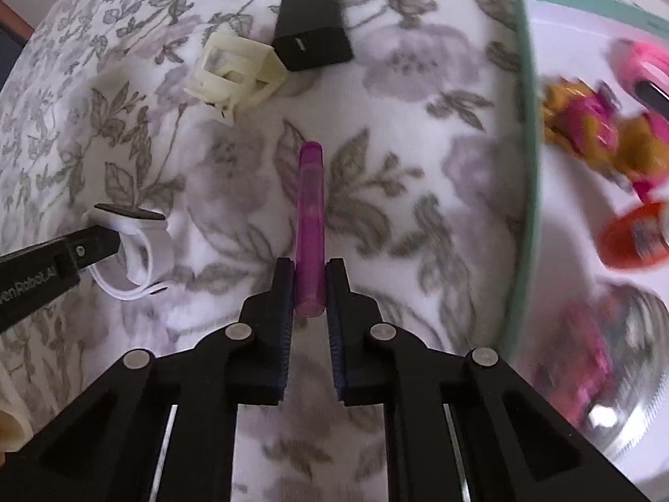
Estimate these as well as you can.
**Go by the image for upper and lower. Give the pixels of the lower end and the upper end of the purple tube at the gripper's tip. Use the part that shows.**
column 309, row 317 and column 311, row 141

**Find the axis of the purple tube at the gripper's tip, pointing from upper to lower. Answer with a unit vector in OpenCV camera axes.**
(0.04, 0.81, -0.58)

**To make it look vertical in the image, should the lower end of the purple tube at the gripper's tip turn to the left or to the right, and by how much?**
Turn it 1° right

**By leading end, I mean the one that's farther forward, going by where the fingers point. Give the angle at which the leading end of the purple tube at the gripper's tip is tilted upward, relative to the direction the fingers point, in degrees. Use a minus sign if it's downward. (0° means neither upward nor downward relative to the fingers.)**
27

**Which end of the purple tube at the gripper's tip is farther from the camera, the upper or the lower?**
Upper

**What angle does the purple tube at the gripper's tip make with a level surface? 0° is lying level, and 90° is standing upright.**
28°

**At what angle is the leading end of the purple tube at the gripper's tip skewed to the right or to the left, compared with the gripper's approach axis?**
1° right

